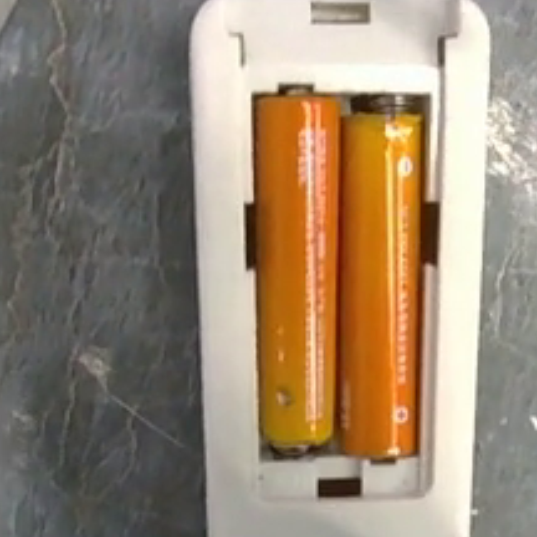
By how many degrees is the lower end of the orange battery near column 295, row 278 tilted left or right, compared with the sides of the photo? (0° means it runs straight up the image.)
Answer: 1 degree left
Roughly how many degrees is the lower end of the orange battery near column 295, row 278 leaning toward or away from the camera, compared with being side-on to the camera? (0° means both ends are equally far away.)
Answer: 5 degrees away
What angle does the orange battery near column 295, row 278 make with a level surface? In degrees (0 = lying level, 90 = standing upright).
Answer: 0 degrees
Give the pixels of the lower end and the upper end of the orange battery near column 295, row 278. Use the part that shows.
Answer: column 293, row 453 and column 298, row 91
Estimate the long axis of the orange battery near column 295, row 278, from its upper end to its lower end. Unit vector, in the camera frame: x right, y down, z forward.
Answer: [-0.01, 1.00, 0.07]
